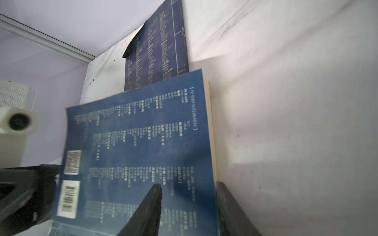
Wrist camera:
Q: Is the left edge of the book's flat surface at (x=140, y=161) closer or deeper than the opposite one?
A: Deeper
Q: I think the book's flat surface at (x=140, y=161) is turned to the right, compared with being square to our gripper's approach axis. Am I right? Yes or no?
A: No
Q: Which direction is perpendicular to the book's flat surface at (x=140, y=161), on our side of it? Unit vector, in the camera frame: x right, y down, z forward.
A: [-0.38, -0.18, -0.91]
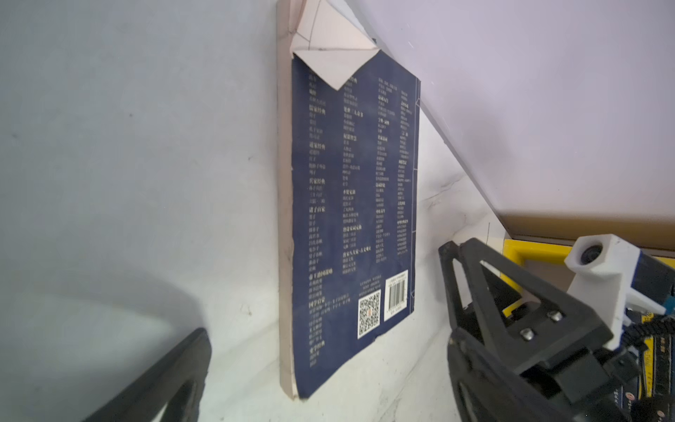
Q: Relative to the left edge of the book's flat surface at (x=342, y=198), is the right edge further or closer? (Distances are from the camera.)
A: Further
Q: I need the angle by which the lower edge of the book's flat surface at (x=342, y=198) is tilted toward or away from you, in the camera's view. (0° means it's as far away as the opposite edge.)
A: 3° away
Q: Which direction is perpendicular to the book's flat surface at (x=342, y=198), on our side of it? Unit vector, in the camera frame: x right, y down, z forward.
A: [0.71, 0.06, -0.70]
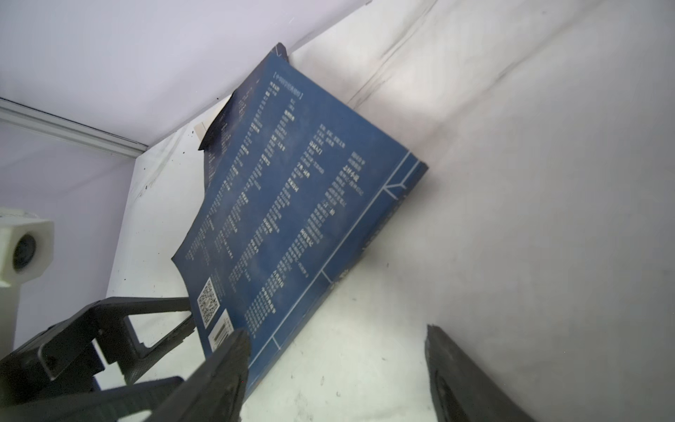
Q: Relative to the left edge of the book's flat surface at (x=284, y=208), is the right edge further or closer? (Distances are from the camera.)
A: Closer
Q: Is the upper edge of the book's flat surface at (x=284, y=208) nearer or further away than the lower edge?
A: Further away
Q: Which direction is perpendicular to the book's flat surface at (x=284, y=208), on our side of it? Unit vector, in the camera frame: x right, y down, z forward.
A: [-0.56, -0.12, -0.82]
